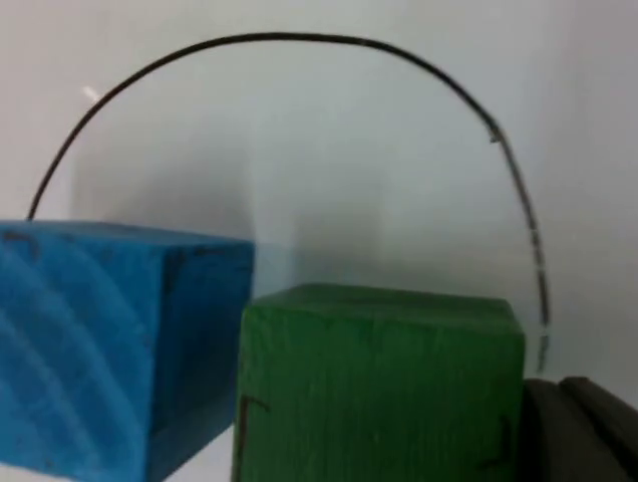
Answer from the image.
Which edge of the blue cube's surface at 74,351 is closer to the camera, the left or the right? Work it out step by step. Normal (right, down, forward): x=-0.28, y=-0.03, z=-0.96
Result: right
